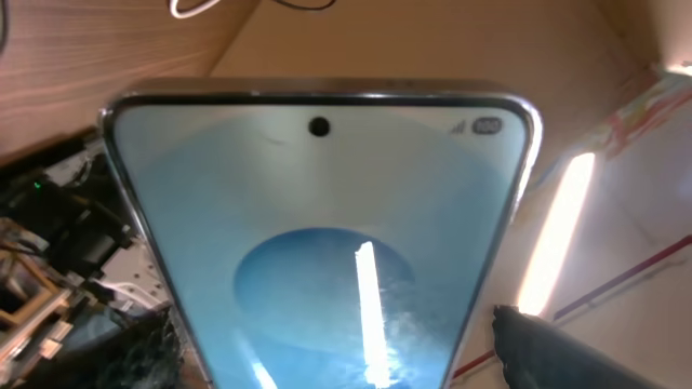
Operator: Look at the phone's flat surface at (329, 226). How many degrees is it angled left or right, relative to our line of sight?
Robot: left by 2 degrees
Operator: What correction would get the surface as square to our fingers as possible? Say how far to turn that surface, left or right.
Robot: turn it left by 1 degree
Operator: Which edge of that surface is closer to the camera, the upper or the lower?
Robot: upper
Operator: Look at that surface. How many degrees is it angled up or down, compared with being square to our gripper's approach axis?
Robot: down by 5 degrees
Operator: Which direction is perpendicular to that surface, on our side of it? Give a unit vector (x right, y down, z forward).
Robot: (0.01, 0.52, -0.85)
